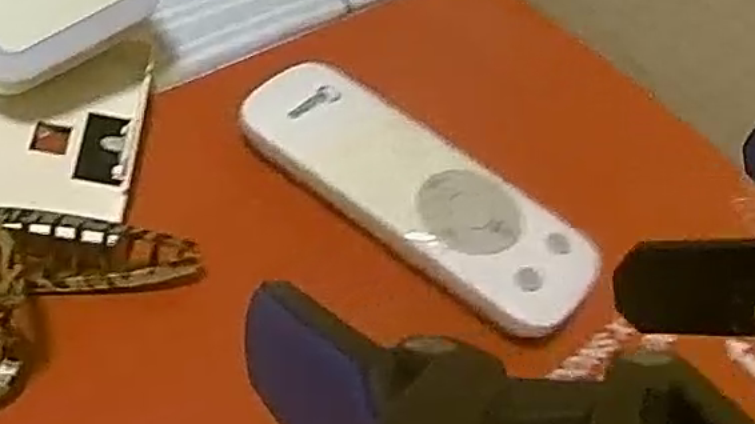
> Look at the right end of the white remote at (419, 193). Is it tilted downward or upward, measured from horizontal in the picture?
Down
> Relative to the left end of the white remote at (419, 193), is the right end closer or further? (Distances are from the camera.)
Closer
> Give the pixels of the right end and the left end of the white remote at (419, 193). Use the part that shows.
(576, 309) and (258, 80)
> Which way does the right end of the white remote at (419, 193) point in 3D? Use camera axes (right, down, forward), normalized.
(0.78, 0.57, -0.28)
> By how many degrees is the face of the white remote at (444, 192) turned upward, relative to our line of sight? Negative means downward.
46
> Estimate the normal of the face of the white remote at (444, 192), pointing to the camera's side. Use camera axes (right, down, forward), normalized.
(0.24, -0.67, -0.70)
